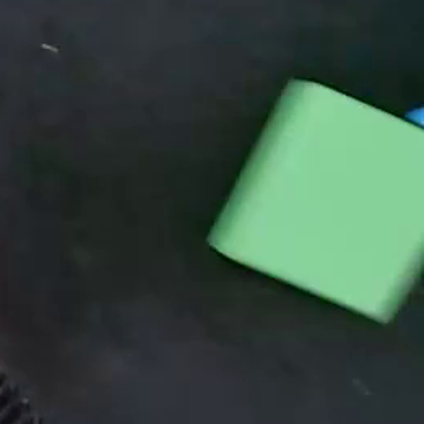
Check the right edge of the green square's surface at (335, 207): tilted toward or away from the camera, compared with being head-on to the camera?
away from the camera
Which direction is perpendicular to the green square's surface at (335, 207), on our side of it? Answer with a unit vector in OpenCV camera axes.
(0.28, 0.20, -0.94)
